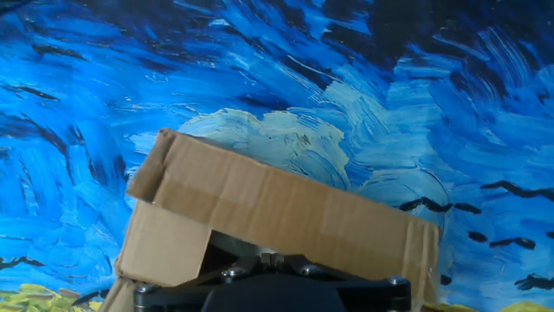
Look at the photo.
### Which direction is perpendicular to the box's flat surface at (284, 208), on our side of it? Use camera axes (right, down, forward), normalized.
(0.14, -0.45, -0.88)

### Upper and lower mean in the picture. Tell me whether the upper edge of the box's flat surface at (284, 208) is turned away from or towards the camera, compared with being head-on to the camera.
away from the camera

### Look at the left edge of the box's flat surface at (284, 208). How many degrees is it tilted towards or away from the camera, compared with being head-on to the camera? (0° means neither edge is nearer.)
9° towards the camera

